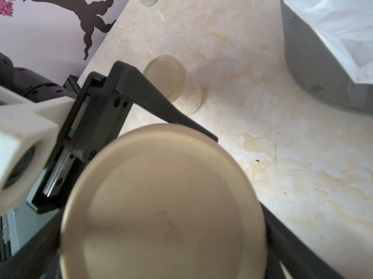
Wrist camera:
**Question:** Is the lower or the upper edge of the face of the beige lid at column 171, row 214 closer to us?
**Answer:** The upper edge

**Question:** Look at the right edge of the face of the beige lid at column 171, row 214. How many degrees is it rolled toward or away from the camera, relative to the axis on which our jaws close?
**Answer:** 2 deg toward the camera

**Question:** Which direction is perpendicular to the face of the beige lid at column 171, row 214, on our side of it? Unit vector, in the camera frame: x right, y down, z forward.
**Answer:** [0.08, 0.10, -0.99]

